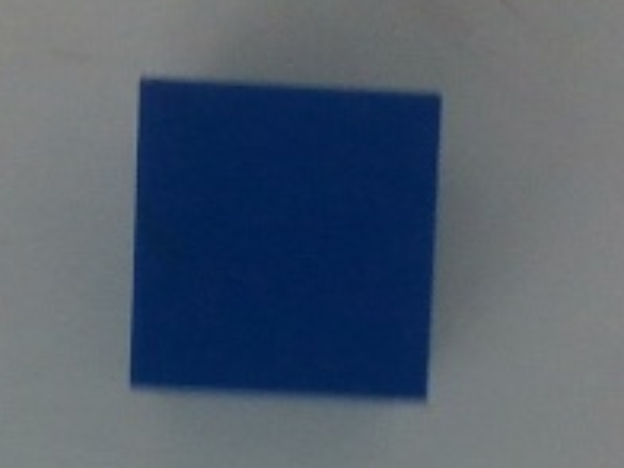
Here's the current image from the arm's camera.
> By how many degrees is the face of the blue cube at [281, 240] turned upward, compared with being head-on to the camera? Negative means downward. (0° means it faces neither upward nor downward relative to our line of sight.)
7
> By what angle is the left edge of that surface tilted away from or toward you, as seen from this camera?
Toward by 2°.
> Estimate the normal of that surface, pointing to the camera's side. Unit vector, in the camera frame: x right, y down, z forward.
x=0.06, y=-0.13, z=-0.99
